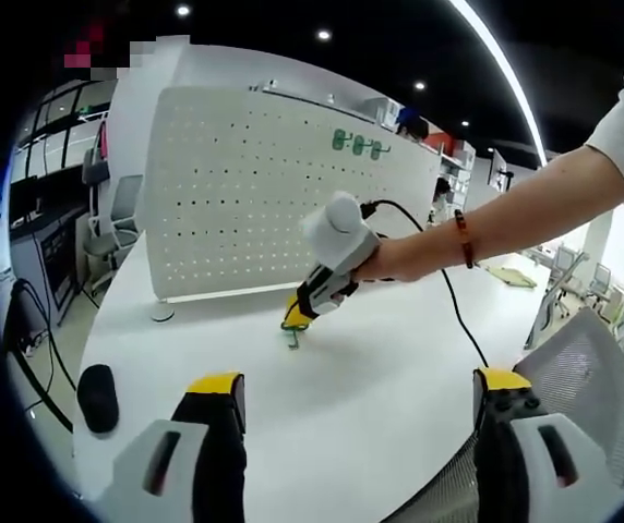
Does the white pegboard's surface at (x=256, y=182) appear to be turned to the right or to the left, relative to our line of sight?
right
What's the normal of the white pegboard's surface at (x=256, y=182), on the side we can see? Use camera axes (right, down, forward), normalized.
(0.46, 0.38, -0.80)
